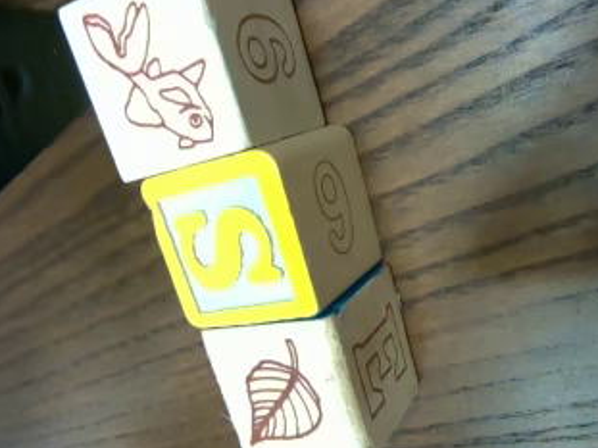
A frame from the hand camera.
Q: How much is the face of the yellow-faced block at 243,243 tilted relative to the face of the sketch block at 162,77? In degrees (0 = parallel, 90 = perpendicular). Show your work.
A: Normal (right, down, forward): x=-0.45, y=0.24, z=-0.86
Other normal: x=-0.44, y=0.26, z=-0.86
Result: 1 degree
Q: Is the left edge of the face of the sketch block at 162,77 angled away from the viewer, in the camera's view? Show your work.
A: Normal (right, down, forward): x=-0.44, y=0.26, z=-0.86
Result: yes
